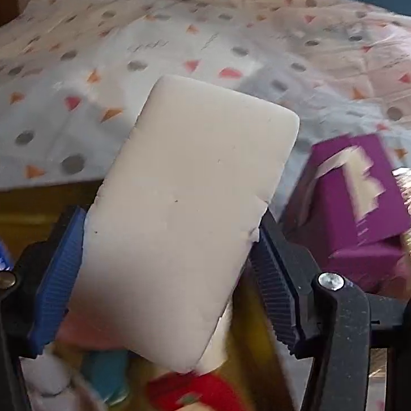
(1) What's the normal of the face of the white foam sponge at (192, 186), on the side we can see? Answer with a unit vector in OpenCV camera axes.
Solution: (-0.04, -0.24, -0.97)
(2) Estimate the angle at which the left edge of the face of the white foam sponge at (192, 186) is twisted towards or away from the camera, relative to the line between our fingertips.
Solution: 10° away
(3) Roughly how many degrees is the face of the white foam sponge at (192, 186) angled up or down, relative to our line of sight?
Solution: 17° up
